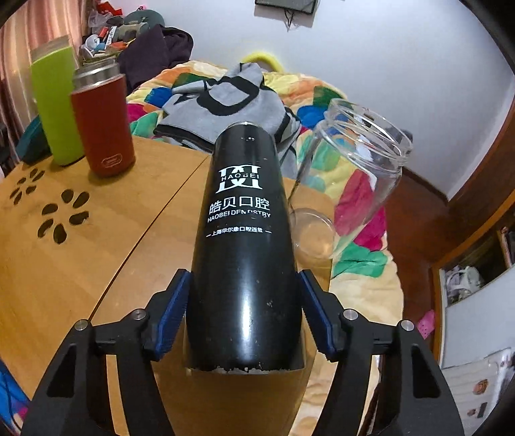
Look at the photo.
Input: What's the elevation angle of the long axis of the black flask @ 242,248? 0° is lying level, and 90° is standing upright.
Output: 4 deg.
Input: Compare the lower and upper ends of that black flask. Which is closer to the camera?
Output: Lower.
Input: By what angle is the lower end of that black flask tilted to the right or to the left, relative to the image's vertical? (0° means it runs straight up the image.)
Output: Left by 3 deg.
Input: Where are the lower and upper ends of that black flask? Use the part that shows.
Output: 236,373 and 248,123
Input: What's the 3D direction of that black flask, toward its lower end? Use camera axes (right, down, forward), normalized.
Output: x=0.00, y=0.80, z=-0.60
